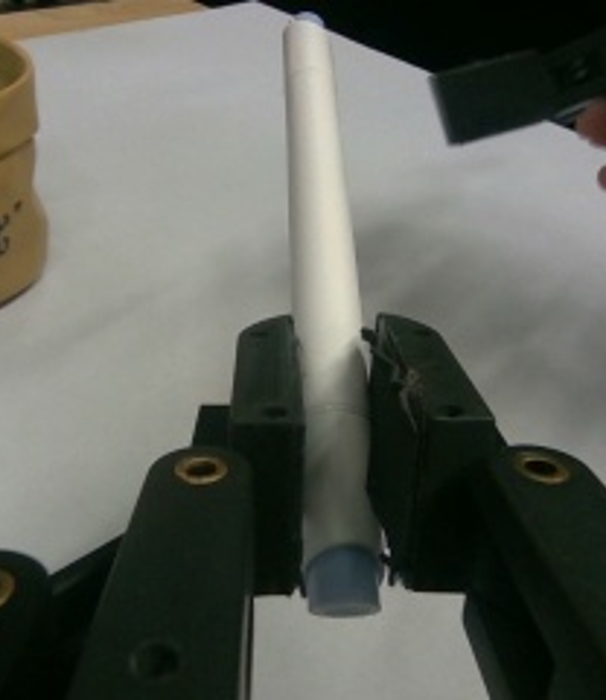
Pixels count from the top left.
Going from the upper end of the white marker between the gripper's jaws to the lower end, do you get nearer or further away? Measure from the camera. Nearer.
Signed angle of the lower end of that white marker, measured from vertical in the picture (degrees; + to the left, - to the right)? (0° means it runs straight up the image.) -3
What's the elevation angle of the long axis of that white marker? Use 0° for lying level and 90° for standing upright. 17 degrees.
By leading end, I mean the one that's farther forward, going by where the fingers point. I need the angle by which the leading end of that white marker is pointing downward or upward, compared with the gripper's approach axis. Up by 42 degrees.
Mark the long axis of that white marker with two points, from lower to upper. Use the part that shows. (344,614) and (307,15)
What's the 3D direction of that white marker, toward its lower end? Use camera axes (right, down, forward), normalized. (0.03, 0.87, -0.50)
